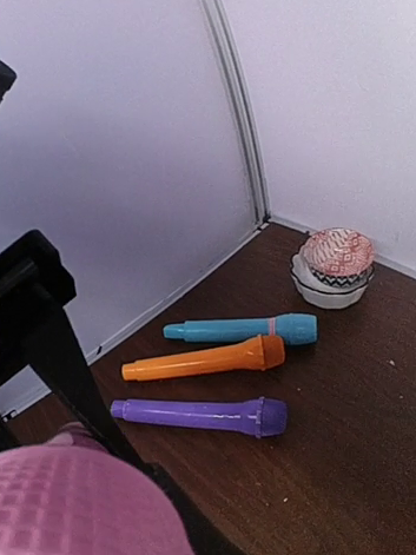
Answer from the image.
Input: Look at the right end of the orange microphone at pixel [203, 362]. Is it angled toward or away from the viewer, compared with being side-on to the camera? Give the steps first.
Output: Ends: right [284, 349]; left [121, 372]
Axis, left to right (right, down, forward): x=0.98, y=-0.19, z=-0.10
Result: toward
